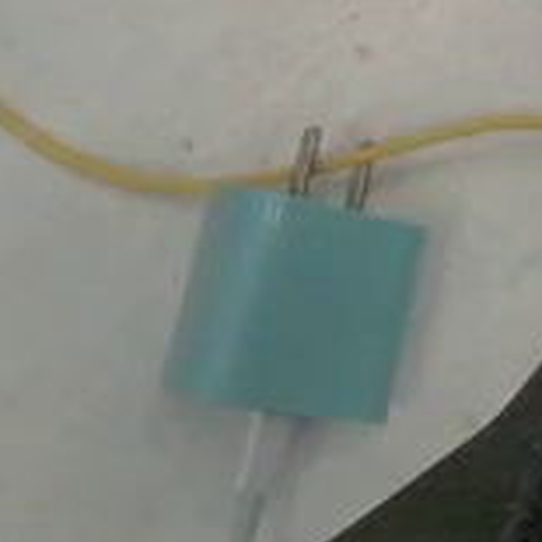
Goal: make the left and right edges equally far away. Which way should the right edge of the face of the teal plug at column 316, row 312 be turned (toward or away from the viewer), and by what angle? Turn it toward the viewer by 21°.
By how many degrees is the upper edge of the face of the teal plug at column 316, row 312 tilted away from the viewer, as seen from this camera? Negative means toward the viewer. -6
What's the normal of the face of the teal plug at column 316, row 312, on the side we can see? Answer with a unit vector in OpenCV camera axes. [0.33, 0.07, -0.94]
